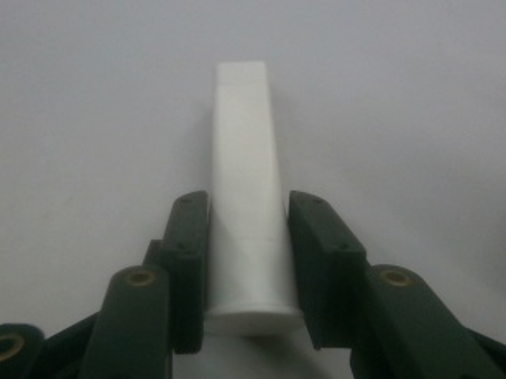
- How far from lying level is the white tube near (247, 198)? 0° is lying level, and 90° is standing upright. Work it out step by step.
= Ends: lower (257, 335); upper (236, 63)
Axis, upper to lower (right, down, forward): x=0.07, y=0.85, z=-0.52
Up: x=0.05, y=-0.52, z=-0.85
Result: 1°
